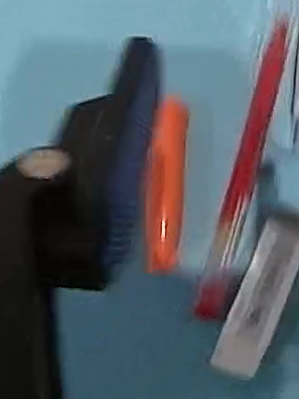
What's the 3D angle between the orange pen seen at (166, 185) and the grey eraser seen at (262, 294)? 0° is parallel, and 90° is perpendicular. 19 degrees
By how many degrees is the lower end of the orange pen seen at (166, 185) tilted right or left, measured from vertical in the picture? left by 4 degrees
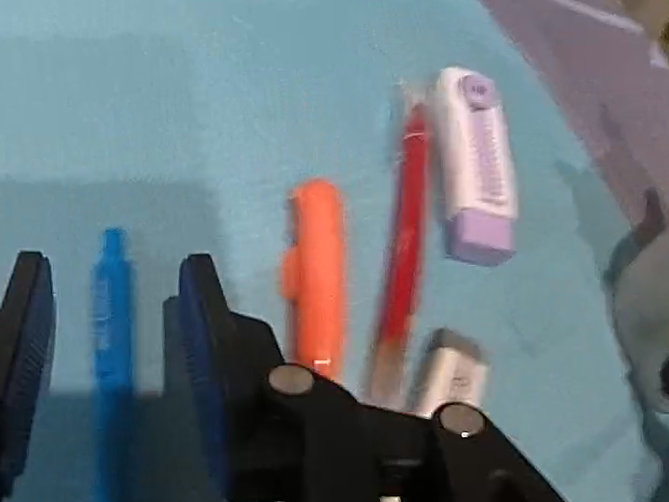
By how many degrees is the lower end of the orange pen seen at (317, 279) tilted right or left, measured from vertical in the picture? 0 degrees
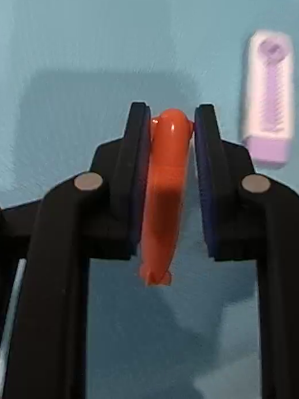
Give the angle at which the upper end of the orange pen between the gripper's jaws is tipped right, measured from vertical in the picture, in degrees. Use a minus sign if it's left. 6
